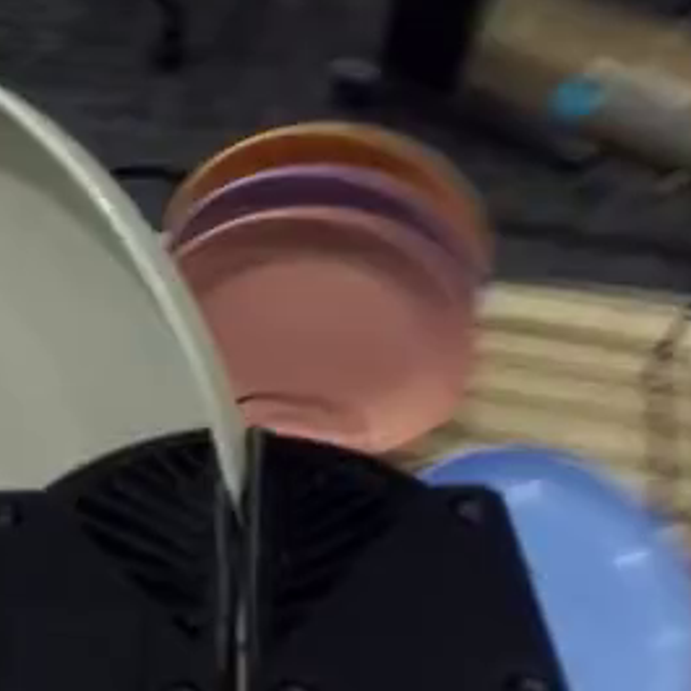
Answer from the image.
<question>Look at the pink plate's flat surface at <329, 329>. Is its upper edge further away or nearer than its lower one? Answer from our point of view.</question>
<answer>nearer</answer>
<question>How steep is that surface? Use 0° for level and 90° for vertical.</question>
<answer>71 degrees</answer>
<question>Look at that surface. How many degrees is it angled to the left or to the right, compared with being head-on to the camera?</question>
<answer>to the left by 6 degrees</answer>
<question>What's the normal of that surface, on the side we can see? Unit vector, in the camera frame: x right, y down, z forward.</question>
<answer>x=-0.06, y=0.63, z=-0.78</answer>
